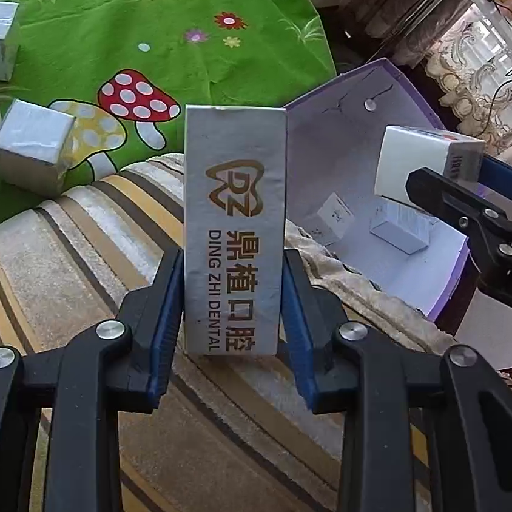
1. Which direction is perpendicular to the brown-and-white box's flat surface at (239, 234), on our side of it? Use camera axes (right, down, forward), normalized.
[0.10, 0.30, -0.95]
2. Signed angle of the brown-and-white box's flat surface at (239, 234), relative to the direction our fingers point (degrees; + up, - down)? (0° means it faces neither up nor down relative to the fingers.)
13
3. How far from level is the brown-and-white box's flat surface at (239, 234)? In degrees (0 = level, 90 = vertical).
39°
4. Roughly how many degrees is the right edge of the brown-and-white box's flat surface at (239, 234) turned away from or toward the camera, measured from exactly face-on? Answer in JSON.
{"direction": "away", "degrees": 4}
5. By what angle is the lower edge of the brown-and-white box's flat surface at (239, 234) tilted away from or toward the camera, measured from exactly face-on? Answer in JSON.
{"direction": "away", "degrees": 14}
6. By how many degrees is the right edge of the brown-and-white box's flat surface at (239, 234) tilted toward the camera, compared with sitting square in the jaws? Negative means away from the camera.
-1
